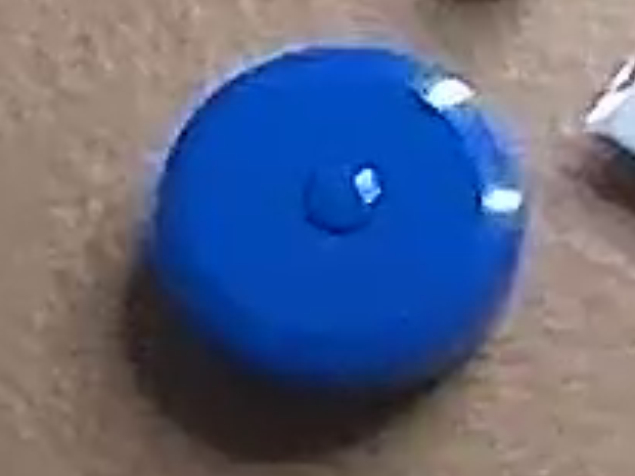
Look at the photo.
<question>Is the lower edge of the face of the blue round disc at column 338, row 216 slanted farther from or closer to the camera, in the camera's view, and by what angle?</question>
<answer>23° closer</answer>
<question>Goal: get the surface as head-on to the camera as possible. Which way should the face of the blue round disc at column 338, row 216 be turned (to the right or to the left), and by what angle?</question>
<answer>turn it 2° right</answer>
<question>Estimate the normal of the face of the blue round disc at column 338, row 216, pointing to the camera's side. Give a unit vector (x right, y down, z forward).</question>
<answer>x=-0.05, y=-0.39, z=-0.92</answer>
